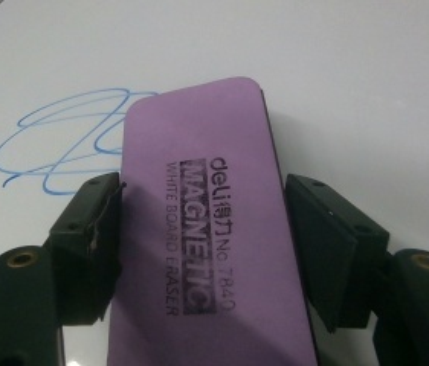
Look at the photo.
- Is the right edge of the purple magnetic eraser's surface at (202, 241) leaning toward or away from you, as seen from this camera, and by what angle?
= 10 deg toward
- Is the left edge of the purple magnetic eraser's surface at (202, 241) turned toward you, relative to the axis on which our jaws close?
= no
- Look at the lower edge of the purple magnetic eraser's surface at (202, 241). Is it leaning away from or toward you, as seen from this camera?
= toward
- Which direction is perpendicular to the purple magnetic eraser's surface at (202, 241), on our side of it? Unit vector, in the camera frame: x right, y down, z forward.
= (-0.13, -0.43, -0.89)
